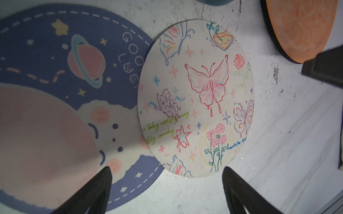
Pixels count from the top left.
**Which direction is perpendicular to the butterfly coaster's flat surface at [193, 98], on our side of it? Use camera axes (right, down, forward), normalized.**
x=0.36, y=0.10, z=-0.93

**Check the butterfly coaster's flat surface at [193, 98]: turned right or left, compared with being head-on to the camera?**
Right.

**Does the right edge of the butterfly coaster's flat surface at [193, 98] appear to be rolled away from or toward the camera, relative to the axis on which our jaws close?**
Away.

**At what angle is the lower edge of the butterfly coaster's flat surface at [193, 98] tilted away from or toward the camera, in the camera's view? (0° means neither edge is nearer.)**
3 deg away.

